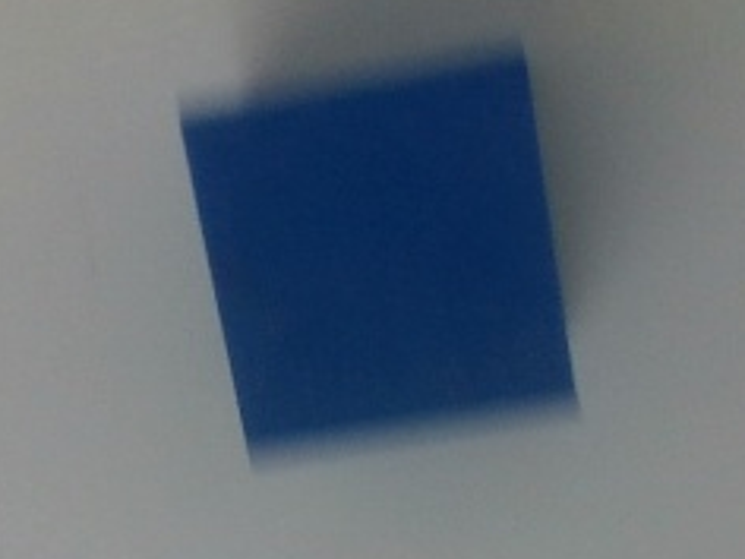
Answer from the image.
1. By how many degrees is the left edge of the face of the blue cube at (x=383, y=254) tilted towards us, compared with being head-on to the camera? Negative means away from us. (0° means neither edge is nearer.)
-3
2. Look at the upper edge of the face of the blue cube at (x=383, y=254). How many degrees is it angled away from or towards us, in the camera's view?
Towards us by 6 degrees
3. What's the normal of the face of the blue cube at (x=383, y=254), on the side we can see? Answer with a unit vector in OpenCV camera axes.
[-0.07, 0.12, -0.99]
